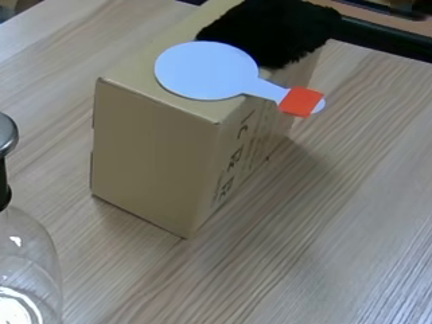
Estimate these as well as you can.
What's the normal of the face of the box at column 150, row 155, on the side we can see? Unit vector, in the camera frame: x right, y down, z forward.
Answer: x=-0.44, y=0.43, z=-0.79
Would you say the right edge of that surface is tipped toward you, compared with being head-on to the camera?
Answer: Yep.
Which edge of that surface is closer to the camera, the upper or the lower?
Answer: Upper.
